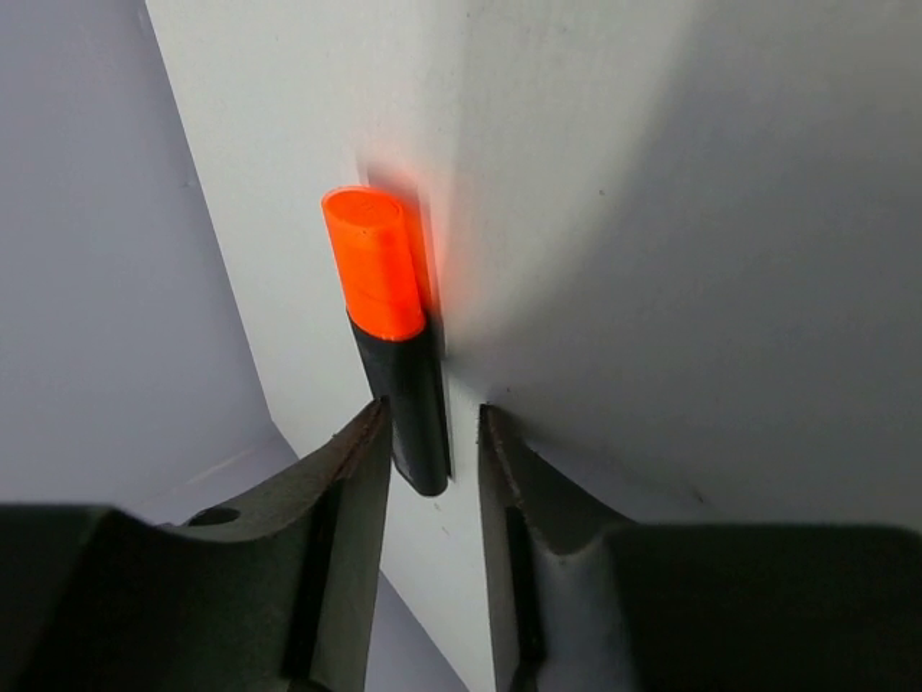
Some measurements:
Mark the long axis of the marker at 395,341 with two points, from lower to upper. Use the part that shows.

435,495 and 355,184

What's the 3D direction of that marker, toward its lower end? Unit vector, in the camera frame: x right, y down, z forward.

(0.12, 0.76, 0.64)

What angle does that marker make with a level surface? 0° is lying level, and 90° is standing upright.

3 deg

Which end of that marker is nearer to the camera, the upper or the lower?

The upper end

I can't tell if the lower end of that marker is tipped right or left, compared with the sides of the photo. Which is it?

Right

